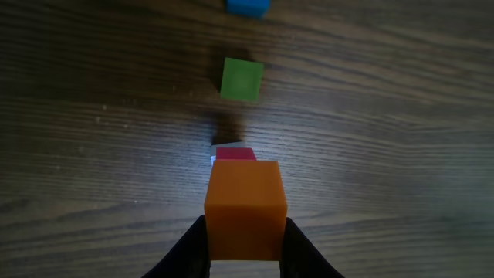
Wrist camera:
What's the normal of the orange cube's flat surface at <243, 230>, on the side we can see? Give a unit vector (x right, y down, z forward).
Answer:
[0.02, 0.32, -0.95]
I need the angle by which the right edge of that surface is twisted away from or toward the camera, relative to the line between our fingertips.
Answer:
away from the camera by 4°
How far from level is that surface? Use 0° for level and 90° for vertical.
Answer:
7°
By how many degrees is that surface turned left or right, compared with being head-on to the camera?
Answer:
right by 1°
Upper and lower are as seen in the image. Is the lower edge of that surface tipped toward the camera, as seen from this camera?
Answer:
no
